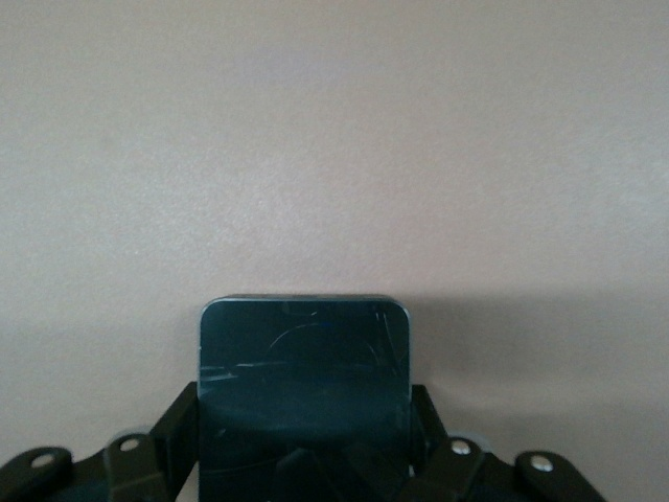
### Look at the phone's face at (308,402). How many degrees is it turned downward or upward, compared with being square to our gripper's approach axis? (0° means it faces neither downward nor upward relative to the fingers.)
10° upward

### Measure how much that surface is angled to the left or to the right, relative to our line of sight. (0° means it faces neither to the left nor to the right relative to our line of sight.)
4° to the left

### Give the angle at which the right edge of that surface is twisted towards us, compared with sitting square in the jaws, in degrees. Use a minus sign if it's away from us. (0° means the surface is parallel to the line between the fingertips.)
1

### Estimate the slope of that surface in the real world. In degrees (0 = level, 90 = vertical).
2°

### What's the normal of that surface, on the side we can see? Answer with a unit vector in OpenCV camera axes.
[-0.01, -0.06, -1.00]

